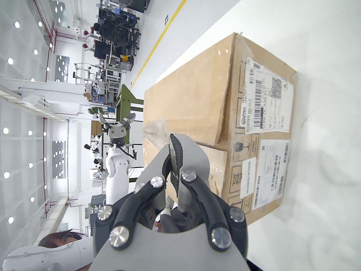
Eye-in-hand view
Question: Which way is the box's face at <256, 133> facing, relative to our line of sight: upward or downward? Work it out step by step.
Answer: Normal (right, down, forward): [0.49, 0.09, -0.87]
Result: Down.

